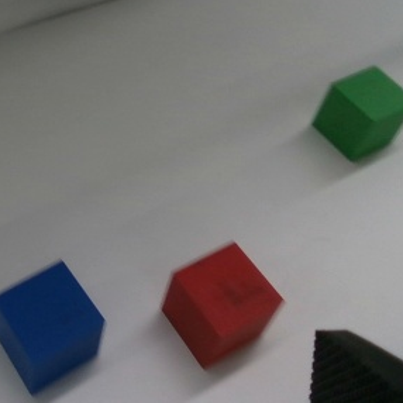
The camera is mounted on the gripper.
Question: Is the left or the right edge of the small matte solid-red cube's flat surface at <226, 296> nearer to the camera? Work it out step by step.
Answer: Normal (right, down, forward): [0.19, -0.55, -0.81]
Result: left

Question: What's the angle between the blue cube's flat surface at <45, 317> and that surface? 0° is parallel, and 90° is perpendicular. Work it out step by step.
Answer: Normal (right, down, forward): [0.18, -0.53, -0.83]
Other normal: [0.19, -0.55, -0.81]
Result: 2°

